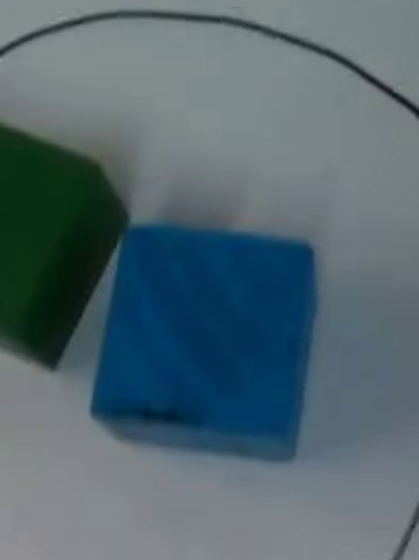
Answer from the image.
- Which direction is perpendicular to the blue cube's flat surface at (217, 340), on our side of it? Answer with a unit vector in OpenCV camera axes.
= x=-0.09, y=-0.26, z=-0.96
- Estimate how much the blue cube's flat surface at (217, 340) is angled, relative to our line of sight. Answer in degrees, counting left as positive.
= 5
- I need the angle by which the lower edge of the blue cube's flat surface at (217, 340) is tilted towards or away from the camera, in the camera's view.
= towards by 13 deg
